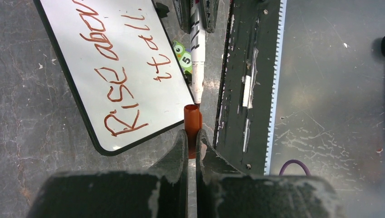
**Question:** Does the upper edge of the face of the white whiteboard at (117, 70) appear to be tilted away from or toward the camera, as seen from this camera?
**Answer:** Away.

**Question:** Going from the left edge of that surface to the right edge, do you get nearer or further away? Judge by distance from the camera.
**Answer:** Further away.

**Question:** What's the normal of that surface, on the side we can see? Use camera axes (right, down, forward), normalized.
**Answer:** [0.73, -0.31, -0.61]

